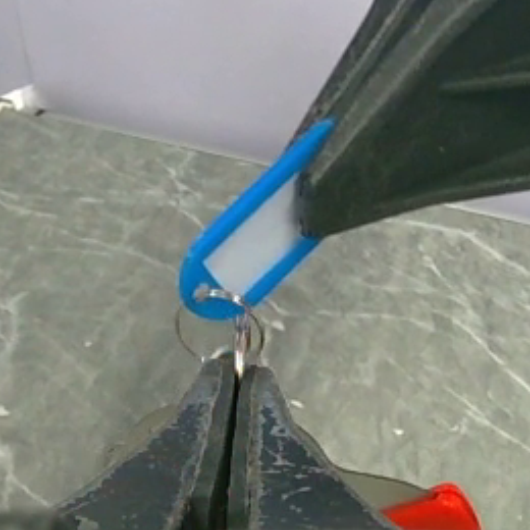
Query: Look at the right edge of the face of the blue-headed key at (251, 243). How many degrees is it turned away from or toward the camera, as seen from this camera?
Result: Away by 27°
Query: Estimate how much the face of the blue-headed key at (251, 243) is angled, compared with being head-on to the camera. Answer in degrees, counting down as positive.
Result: 18
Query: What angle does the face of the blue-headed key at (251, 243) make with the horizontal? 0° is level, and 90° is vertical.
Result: 74°
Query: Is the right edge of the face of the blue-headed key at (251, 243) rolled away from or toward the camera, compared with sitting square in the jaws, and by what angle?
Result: Away by 28°
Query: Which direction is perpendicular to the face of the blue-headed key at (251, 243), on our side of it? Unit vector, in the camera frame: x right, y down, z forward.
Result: (0.45, 0.30, -0.84)
